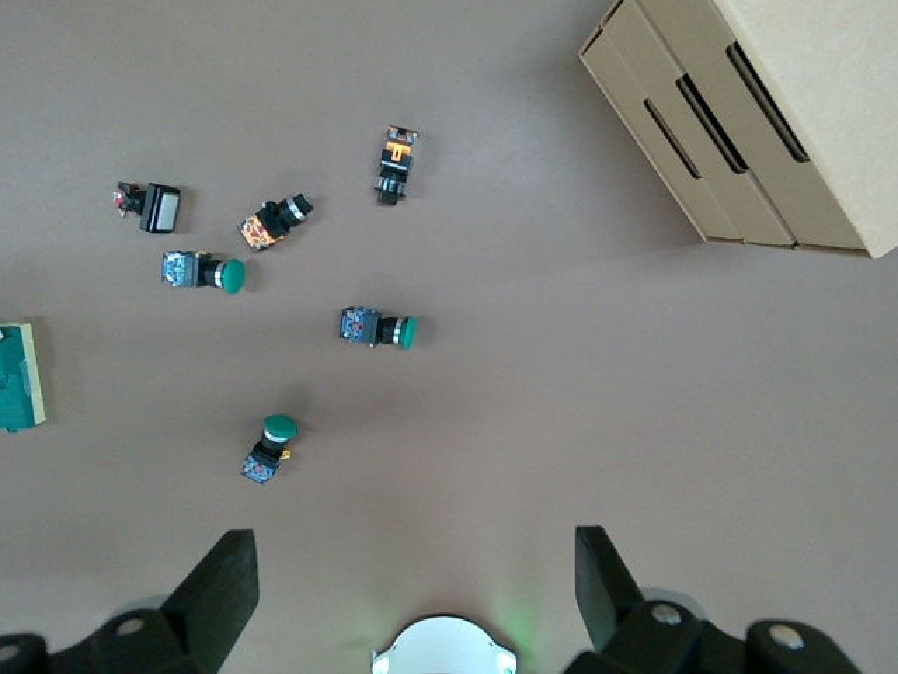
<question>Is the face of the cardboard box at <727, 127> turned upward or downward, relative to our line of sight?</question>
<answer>downward</answer>
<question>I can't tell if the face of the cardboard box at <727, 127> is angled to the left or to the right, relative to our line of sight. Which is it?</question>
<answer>to the left</answer>
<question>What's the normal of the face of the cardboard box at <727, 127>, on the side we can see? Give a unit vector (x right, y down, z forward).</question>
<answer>x=-0.78, y=0.61, z=0.15</answer>
